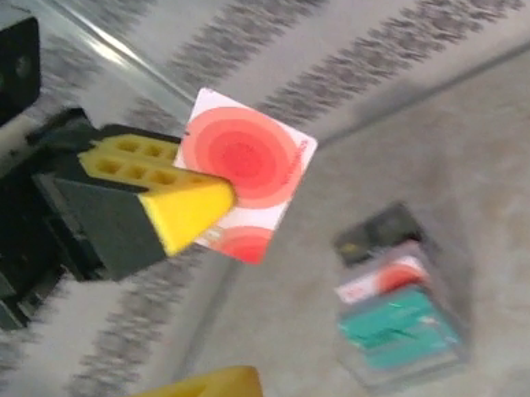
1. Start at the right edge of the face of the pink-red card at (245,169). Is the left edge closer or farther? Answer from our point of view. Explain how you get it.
Normal (right, down, forward): x=-0.24, y=0.54, z=-0.81
Result: farther
